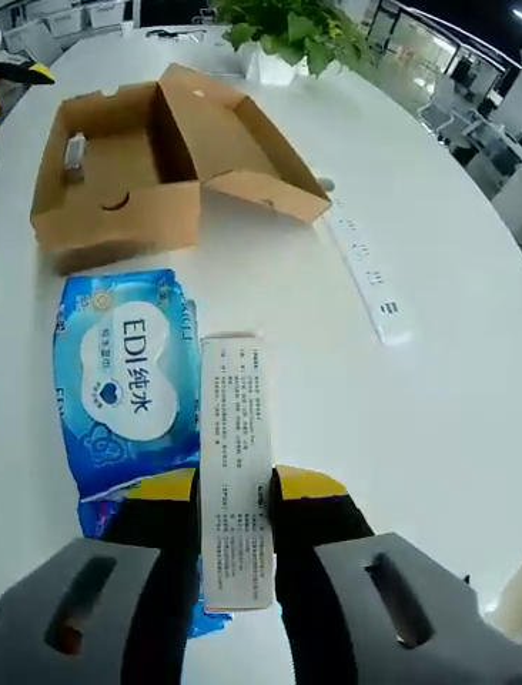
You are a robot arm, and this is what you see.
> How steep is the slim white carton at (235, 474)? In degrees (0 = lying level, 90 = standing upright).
5°.
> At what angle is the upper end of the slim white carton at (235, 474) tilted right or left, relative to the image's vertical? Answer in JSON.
{"direction": "left", "degrees": 1}
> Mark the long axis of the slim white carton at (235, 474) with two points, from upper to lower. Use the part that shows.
(233, 333) and (238, 611)
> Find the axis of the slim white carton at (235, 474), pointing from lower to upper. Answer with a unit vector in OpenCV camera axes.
(-0.06, -0.90, 0.44)
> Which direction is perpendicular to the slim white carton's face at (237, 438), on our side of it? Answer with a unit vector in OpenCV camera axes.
(0.10, -0.42, -0.90)
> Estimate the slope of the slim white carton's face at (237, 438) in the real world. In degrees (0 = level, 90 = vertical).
7°.
